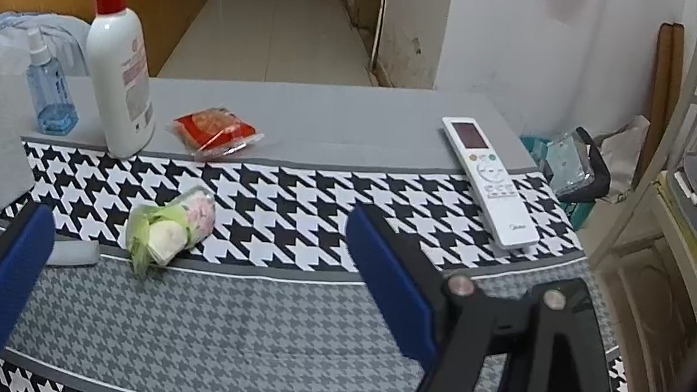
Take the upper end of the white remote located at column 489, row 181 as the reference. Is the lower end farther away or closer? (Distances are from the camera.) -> closer
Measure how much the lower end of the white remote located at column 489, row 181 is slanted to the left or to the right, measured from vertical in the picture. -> 23° right
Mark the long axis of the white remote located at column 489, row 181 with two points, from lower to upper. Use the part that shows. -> column 516, row 255 and column 456, row 110
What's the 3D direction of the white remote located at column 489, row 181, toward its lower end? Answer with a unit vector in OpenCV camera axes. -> (0.06, 0.72, -0.69)
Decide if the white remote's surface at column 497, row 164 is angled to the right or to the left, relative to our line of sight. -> right
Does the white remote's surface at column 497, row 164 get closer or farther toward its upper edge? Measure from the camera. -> farther
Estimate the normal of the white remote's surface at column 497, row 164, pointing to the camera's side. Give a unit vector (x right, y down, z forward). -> (0.16, -0.70, -0.70)
